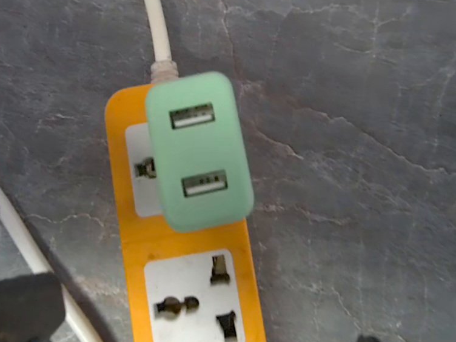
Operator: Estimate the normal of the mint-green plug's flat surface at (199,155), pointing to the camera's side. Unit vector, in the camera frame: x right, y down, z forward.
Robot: [0.04, -0.03, -1.00]
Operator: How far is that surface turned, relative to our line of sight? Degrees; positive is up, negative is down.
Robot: 4
